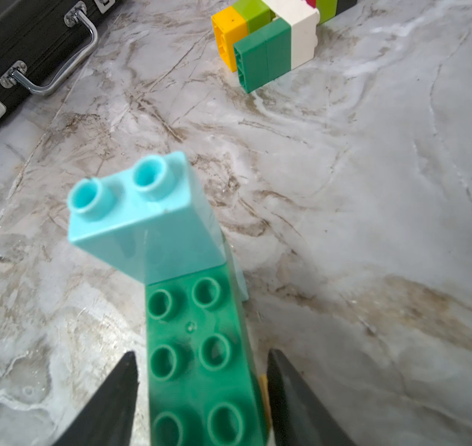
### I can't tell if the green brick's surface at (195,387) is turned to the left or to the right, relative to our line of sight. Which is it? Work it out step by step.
Normal (right, down, forward): [-0.19, -0.40, -0.90]
Result: To the left

